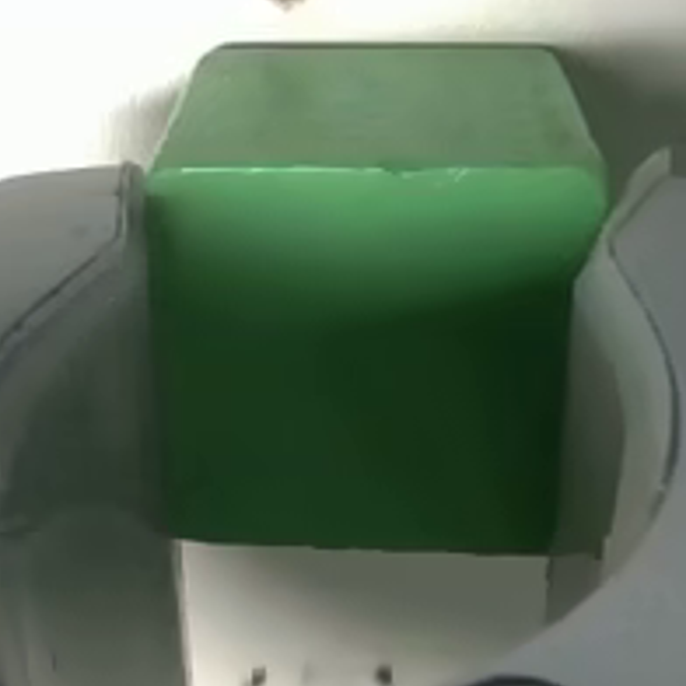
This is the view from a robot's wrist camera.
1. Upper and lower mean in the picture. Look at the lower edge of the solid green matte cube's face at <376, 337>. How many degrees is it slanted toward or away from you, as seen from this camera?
Away by 23 degrees
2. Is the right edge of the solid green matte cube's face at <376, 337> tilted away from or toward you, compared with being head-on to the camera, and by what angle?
Toward by 2 degrees
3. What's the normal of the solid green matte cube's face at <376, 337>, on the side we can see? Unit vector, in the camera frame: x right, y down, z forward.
[-0.05, 0.39, -0.92]
